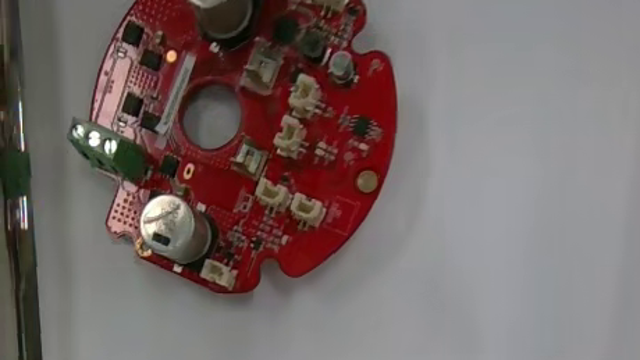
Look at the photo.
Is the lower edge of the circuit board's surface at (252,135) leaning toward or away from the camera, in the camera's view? Toward the camera.
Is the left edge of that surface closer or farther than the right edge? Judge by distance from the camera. Farther.
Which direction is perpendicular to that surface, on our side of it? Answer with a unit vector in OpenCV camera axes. [-0.14, -0.29, -0.95]
